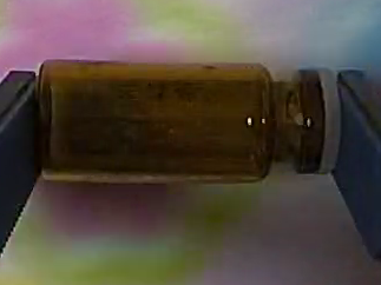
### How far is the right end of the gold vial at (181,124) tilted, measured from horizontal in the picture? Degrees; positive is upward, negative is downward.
3

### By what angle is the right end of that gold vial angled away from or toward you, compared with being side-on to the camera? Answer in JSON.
{"direction": "away", "degrees": 3}

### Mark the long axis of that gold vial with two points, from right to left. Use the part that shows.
(323,114) and (38,130)

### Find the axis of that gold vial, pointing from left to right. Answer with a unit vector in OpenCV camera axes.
(1.00, -0.06, 0.06)

